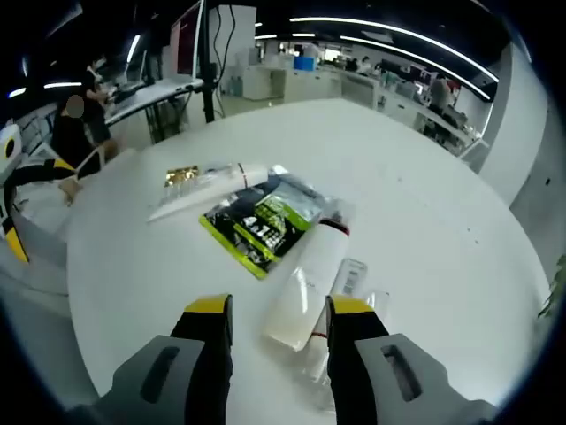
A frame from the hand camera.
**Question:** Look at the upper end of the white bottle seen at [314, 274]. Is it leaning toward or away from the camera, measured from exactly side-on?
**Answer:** Away from the camera

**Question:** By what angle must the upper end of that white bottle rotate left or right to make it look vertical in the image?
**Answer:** Turn it left by 24 deg

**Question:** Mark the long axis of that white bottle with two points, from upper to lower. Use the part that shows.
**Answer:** [343, 201] and [279, 343]

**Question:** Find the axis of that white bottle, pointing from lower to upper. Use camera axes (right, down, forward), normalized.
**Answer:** (0.44, -0.64, 0.62)

